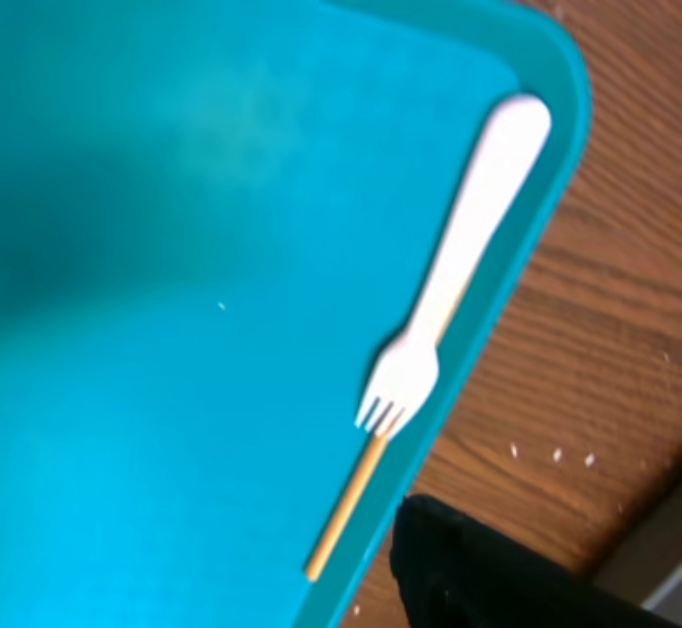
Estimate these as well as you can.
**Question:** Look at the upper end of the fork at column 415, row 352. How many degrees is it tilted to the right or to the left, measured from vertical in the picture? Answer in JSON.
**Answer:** {"direction": "right", "degrees": 24}

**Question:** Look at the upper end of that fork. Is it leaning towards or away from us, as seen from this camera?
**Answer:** Towards

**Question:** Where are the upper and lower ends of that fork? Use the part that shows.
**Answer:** column 530, row 96 and column 310, row 581

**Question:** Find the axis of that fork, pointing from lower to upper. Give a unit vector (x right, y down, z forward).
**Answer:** (0.33, -0.90, -0.27)

